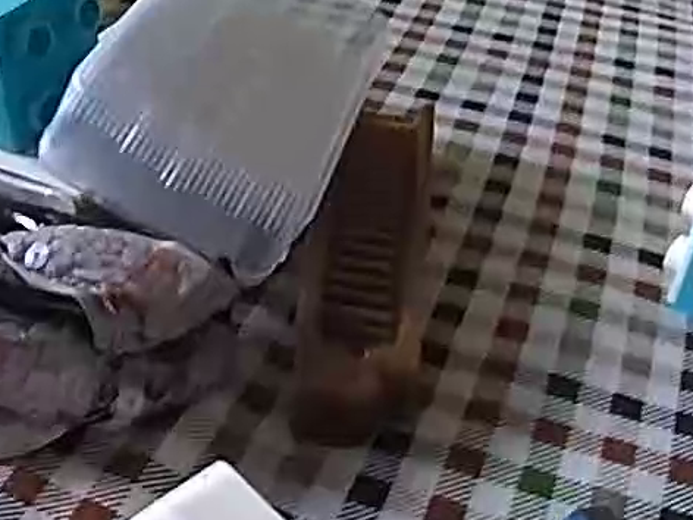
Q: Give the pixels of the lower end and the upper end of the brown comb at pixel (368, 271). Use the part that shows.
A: (339, 444) and (394, 98)
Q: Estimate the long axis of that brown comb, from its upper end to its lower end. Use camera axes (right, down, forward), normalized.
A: x=-0.12, y=0.63, z=-0.77
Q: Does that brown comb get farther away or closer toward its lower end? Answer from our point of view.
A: closer
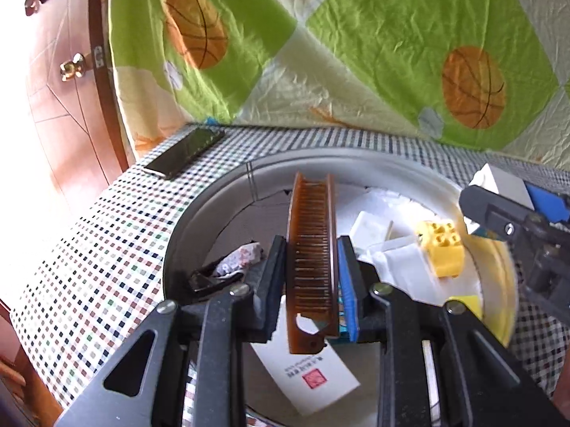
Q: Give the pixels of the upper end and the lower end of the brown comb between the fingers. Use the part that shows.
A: (312, 173) and (311, 354)
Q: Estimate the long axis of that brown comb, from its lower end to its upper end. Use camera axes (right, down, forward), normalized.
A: x=0.07, y=-0.85, z=0.52
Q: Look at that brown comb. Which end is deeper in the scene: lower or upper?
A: upper
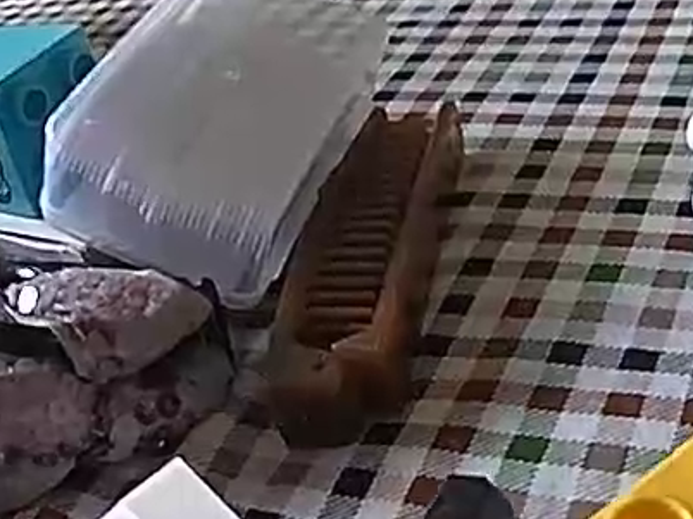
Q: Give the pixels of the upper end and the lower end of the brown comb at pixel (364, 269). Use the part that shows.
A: (427, 94) and (308, 447)
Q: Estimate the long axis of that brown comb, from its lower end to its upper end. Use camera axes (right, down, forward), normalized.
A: x=0.23, y=-0.60, z=0.77
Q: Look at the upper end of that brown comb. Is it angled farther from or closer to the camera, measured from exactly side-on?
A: farther
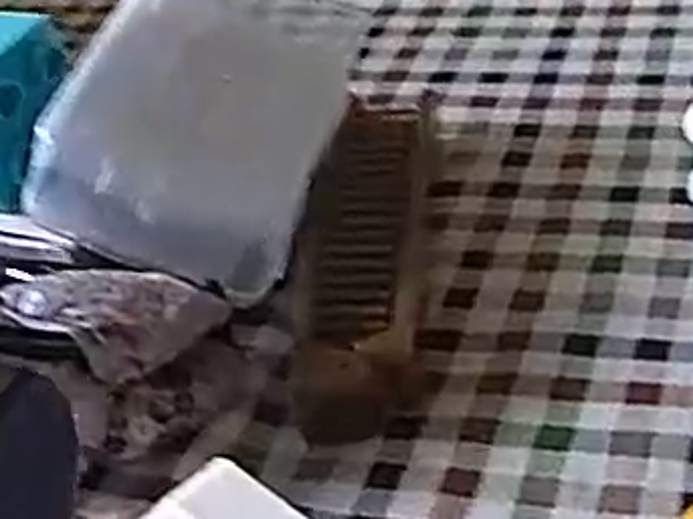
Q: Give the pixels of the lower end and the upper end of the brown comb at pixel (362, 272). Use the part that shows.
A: (344, 445) and (383, 98)
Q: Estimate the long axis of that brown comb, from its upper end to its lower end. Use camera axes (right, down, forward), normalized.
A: x=-0.09, y=0.62, z=-0.78
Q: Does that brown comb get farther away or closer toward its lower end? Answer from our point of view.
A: closer
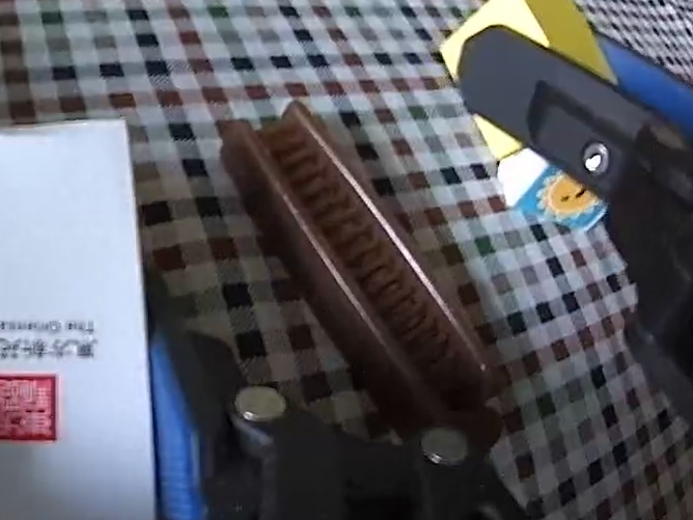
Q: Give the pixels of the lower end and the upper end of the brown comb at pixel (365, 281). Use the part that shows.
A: (478, 453) and (237, 114)
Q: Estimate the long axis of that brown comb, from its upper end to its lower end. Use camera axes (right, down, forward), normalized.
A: x=0.60, y=0.78, z=-0.19
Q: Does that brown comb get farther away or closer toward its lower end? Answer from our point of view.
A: closer
